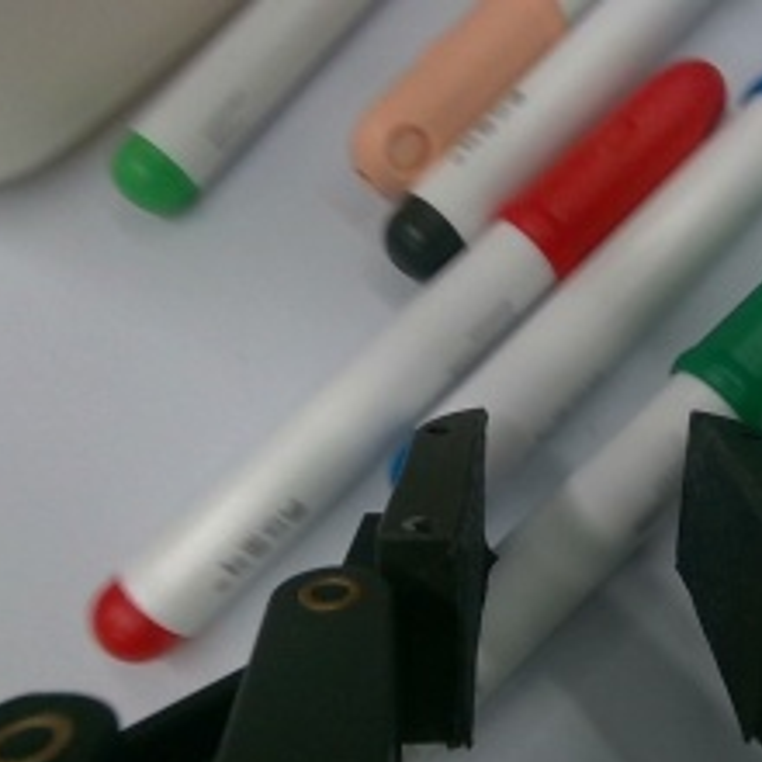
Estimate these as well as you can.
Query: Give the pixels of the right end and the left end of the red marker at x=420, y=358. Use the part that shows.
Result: x=716, y=73 and x=115, y=655
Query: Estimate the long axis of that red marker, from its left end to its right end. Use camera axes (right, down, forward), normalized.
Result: x=0.71, y=-0.70, z=0.04
